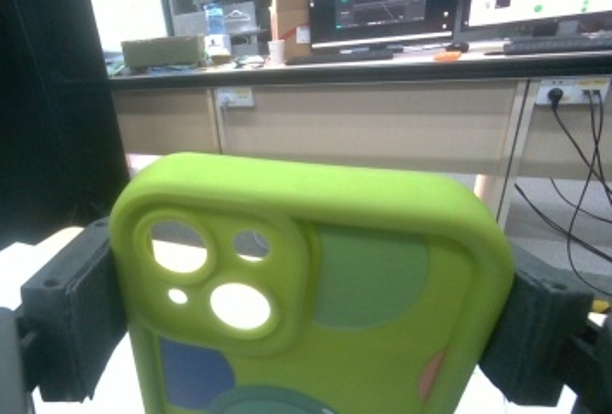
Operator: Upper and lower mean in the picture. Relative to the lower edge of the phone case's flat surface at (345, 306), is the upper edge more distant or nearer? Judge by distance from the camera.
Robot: Nearer.
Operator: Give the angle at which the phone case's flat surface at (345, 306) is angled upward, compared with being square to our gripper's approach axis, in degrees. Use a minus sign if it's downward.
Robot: -5
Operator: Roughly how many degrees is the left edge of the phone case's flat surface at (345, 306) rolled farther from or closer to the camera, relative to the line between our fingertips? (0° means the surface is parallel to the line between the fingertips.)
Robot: Farther by 10 deg.
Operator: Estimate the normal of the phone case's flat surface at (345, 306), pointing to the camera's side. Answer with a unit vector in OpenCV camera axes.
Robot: (-0.02, 0.38, -0.92)
